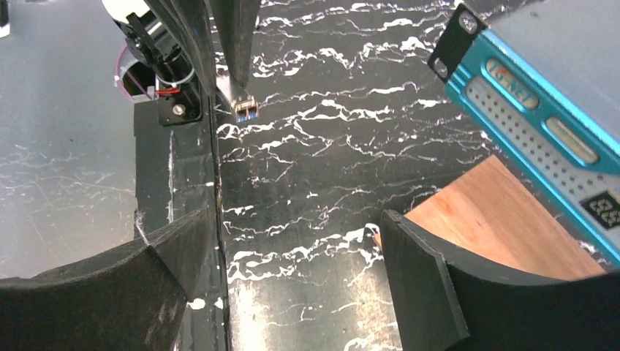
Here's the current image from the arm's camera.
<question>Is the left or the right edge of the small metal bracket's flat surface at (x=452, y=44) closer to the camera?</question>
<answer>The right edge</answer>
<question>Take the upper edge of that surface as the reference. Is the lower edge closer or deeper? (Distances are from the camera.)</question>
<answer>Deeper</answer>
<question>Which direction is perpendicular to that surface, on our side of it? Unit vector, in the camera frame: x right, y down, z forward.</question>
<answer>(-0.91, 0.33, -0.24)</answer>
